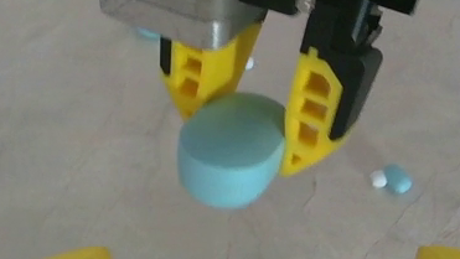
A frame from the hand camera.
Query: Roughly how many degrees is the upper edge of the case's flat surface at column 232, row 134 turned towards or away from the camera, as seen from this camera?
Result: 47 deg away
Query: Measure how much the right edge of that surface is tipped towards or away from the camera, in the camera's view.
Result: 4 deg away
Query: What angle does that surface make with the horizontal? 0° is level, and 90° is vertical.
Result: 8 deg
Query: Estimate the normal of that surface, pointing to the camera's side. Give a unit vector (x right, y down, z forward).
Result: (0.05, -0.73, -0.68)
